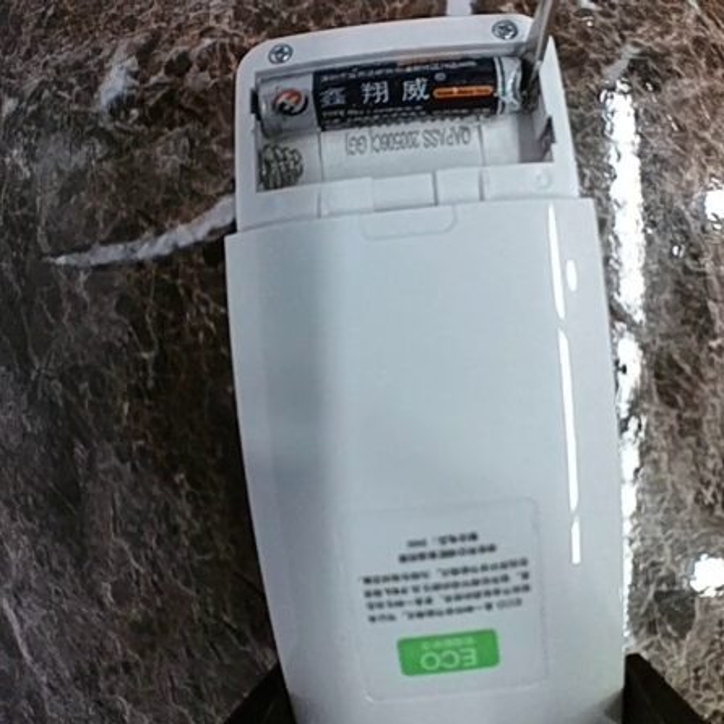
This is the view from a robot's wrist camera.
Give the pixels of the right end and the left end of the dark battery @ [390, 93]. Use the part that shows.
[522, 88] and [259, 108]
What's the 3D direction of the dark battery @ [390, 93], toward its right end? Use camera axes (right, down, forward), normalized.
x=0.99, y=-0.06, z=-0.14
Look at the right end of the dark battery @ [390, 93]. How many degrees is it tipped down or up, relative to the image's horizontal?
4° up
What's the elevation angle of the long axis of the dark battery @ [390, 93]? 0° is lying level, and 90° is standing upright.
0°
